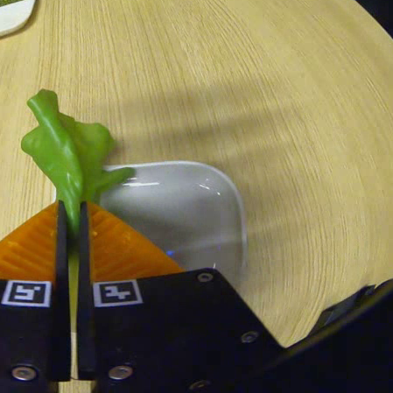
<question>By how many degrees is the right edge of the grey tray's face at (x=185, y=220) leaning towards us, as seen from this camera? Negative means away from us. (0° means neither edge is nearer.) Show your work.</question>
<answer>Normal (right, down, forward): x=0.06, y=-0.19, z=-0.98
Result: -2</answer>
